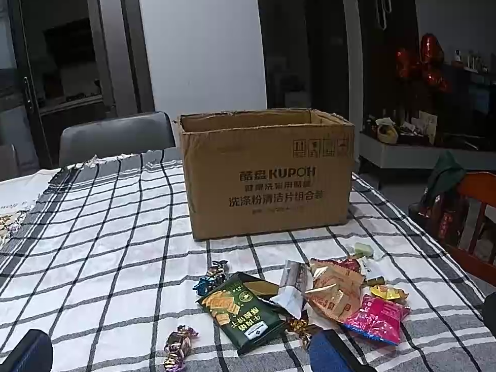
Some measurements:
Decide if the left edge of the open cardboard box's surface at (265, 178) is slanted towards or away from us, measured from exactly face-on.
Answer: towards us
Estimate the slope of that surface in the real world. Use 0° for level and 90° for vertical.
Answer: 89°
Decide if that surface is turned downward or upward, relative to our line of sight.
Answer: downward
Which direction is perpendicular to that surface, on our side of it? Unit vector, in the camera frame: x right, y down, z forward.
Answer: (0.21, 0.38, -0.90)
